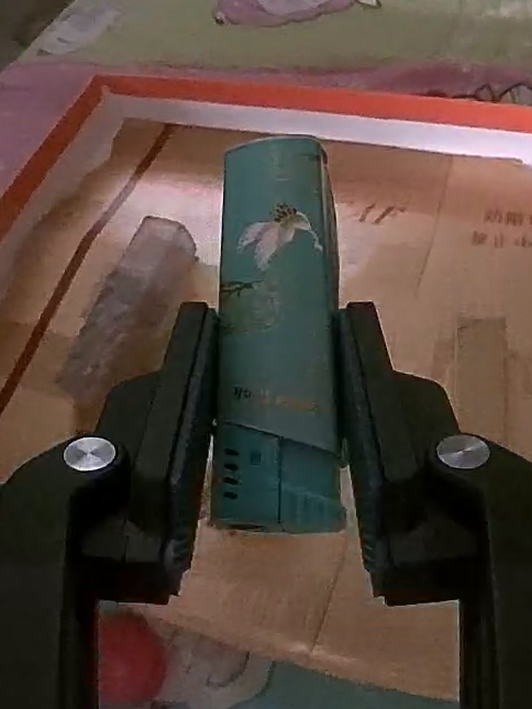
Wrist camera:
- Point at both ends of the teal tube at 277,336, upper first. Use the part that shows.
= 276,137 and 279,534
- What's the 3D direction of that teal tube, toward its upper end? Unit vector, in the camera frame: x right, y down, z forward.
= (0.00, -0.94, 0.35)
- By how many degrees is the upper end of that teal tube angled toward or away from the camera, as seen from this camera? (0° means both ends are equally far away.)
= Away by 24 degrees
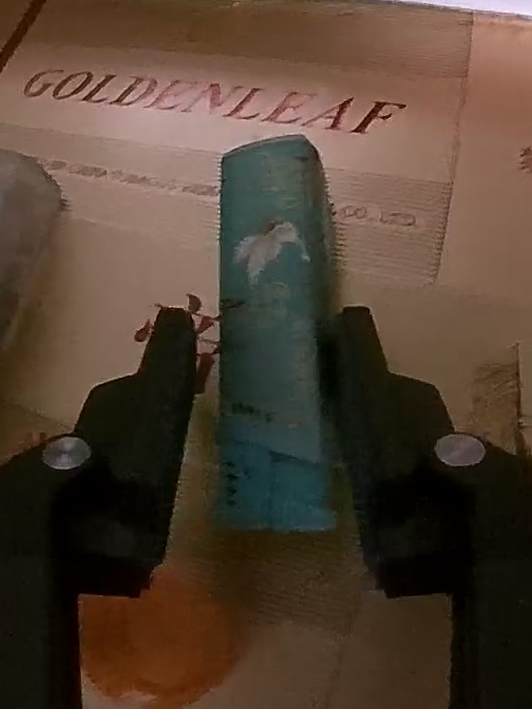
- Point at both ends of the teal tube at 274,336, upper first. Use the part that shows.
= 276,136 and 272,533
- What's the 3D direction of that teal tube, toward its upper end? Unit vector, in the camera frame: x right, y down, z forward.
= (0.01, -0.97, 0.24)
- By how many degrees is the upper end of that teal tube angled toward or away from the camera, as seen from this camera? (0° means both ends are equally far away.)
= Away by 17 degrees
